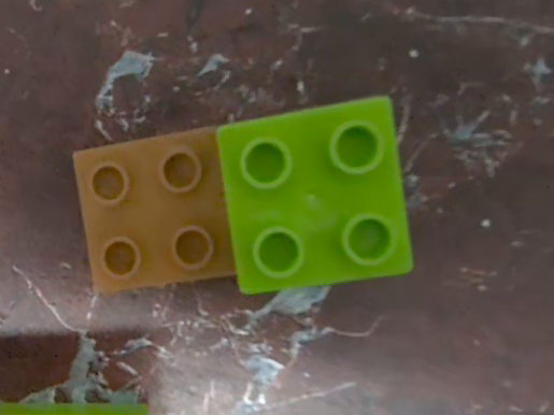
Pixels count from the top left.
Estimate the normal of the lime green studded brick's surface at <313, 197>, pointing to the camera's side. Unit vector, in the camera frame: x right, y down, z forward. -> (0.12, 0.07, -0.99)
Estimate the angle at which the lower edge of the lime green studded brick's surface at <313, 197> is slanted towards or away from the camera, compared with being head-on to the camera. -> away by 3°
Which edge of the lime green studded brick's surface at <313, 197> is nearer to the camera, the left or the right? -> left
